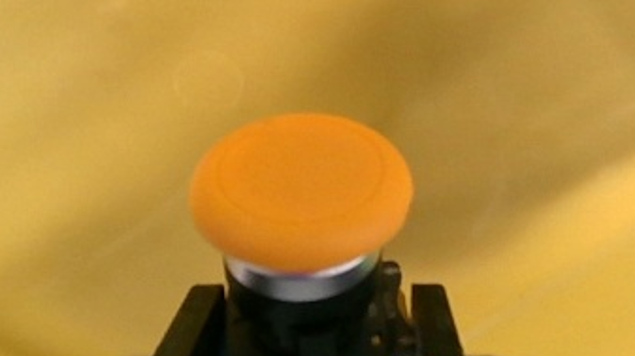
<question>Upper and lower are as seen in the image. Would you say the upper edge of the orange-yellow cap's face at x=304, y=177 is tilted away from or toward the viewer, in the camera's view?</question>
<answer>away</answer>
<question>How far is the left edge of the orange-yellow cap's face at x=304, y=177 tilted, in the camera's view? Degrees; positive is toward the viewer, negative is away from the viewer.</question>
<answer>-3</answer>
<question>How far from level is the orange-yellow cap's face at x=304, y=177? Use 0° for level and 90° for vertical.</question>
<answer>77°</answer>
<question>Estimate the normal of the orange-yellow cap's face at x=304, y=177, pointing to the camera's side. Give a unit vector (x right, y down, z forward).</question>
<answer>x=-0.03, y=-0.66, z=-0.75</answer>
